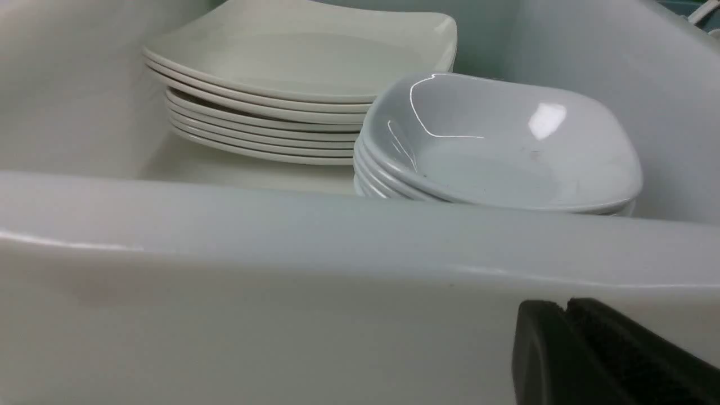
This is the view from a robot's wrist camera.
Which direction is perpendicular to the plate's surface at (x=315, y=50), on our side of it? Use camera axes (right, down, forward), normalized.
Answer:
[0.06, -0.78, -0.62]
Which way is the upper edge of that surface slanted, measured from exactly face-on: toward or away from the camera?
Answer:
away from the camera
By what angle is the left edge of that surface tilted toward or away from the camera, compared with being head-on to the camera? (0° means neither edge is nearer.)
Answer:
2 degrees toward the camera
